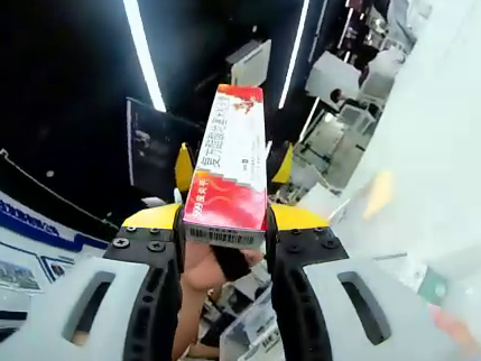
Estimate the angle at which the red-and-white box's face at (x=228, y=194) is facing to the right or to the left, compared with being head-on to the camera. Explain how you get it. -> Normal (right, down, forward): x=0.11, y=-0.62, z=-0.77
Result: right by 5°
